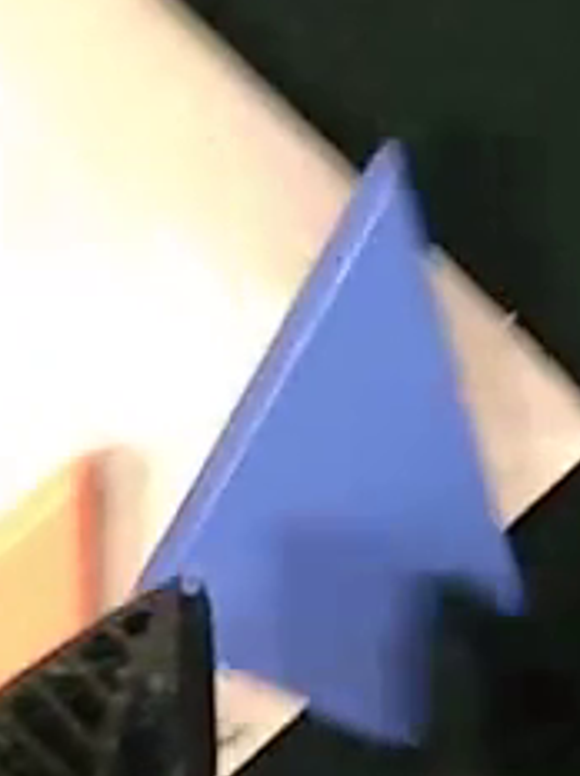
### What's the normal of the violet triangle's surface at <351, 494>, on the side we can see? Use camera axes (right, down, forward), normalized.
(0.01, 0.34, -0.94)

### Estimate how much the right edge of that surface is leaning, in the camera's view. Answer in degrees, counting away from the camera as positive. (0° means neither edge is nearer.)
3

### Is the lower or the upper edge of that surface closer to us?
The upper edge.

